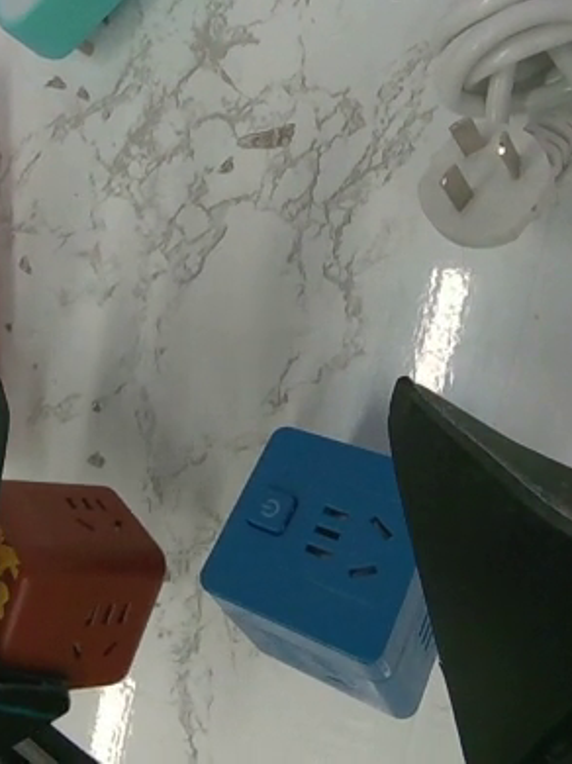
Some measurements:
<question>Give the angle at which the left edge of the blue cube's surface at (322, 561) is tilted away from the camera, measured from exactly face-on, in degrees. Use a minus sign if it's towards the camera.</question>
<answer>16</answer>
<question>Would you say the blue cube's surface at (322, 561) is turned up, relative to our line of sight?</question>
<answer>yep</answer>
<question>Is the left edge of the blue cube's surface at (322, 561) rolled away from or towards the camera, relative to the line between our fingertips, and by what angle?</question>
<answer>away from the camera by 22 deg</answer>
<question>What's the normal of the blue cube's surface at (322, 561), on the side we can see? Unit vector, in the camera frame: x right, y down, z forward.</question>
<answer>(-0.30, -0.54, -0.79)</answer>
